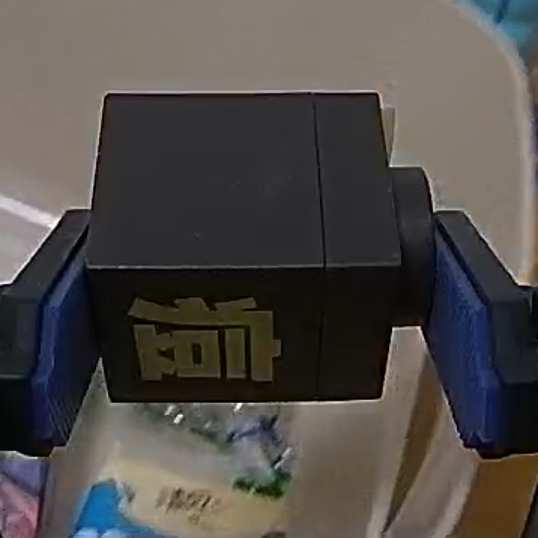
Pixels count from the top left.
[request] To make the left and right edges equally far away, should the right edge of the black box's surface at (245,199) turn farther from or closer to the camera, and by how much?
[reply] turn it closer to the camera by 1°
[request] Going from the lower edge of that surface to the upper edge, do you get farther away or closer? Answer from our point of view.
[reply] farther away
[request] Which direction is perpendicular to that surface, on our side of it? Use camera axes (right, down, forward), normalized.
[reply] [0.02, -0.68, -0.73]
